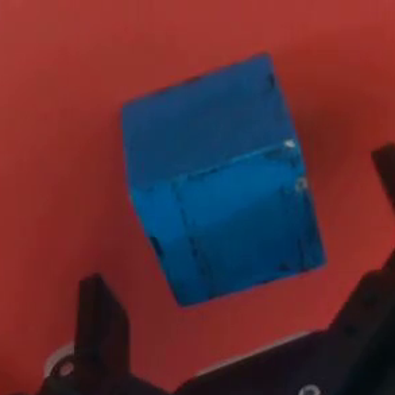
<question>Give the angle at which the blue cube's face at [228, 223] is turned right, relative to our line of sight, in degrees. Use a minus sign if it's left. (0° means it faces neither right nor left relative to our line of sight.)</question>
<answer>6</answer>
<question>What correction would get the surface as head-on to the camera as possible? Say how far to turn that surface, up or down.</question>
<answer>Turn it 38 degrees up.</answer>
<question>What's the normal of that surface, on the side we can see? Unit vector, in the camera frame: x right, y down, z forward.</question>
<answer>(0.06, 0.59, -0.81)</answer>
